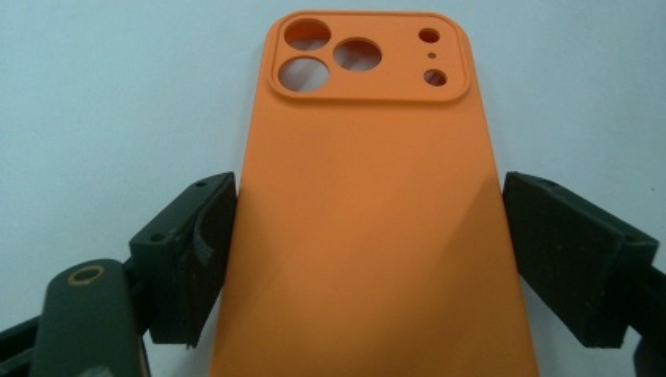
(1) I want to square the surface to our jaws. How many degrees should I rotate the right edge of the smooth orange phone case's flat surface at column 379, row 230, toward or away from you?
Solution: 0°
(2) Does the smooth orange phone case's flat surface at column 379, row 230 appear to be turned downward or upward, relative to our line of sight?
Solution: Upward
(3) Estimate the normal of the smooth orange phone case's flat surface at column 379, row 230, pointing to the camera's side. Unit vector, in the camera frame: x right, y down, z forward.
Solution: [-0.01, -0.41, -0.91]
